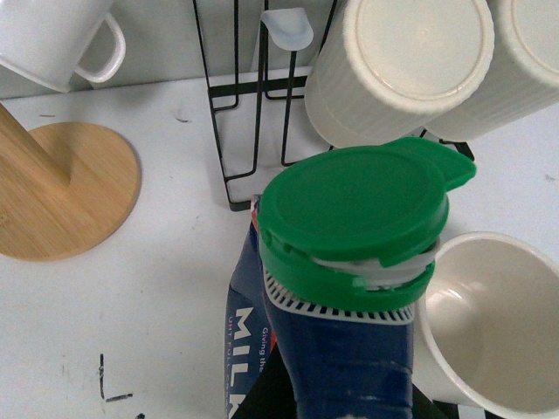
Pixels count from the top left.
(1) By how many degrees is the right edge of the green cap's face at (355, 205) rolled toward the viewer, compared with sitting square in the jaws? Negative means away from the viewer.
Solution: 14
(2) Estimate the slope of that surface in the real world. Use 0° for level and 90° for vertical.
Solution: 24 degrees
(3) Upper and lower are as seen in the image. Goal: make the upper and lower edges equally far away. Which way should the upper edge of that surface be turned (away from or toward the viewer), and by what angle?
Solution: turn it 43 degrees toward the viewer
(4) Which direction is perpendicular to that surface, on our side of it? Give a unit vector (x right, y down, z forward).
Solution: (-0.22, -0.67, -0.70)
